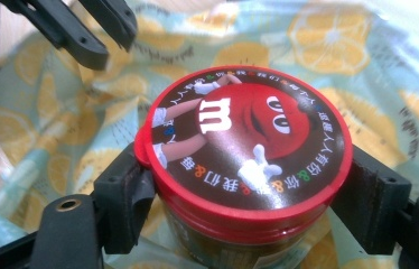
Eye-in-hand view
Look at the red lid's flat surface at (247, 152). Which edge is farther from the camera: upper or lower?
Upper.

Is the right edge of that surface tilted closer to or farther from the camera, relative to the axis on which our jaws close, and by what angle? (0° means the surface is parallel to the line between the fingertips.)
Farther by 1°.

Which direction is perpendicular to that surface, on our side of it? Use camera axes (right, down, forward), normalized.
(0.01, -0.63, -0.78)

